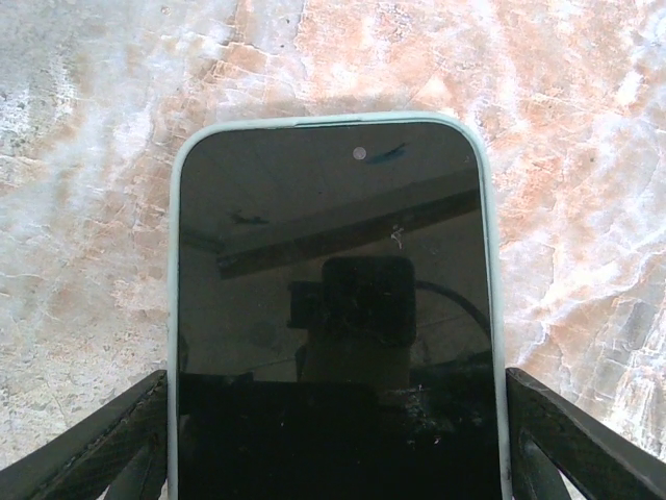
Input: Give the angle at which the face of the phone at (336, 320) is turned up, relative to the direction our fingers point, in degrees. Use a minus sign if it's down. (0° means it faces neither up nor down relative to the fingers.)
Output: 35
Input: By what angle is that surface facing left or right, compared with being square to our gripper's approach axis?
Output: 0°
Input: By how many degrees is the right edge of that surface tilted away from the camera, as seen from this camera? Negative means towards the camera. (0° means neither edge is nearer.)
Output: 0
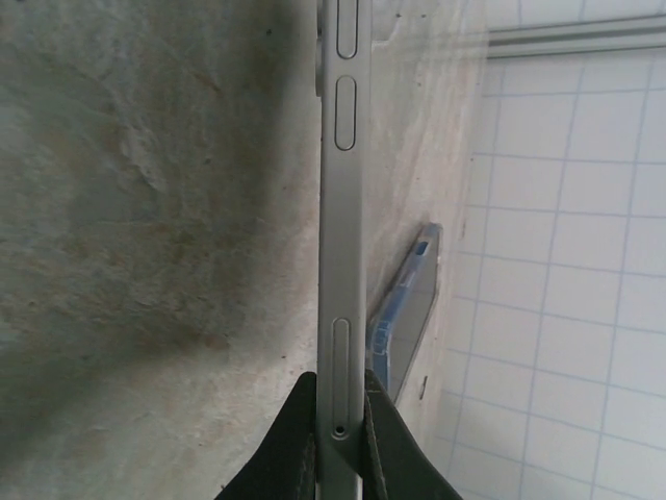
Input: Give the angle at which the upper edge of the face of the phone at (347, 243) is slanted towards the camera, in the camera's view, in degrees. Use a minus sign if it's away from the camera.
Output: -1
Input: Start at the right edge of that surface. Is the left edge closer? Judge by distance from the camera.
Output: yep
